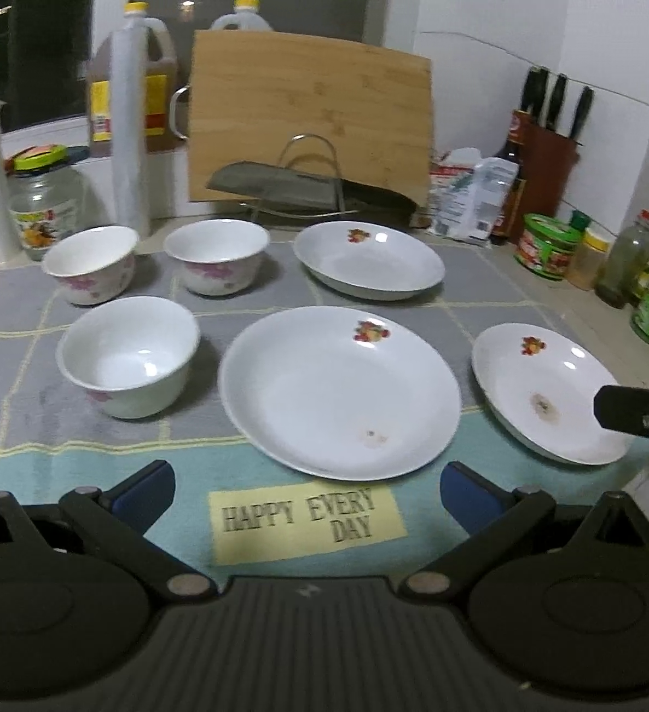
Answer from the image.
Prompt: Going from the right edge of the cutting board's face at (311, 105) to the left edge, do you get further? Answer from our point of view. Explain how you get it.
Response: Normal (right, down, forward): (0.31, 0.36, -0.88)
Result: no

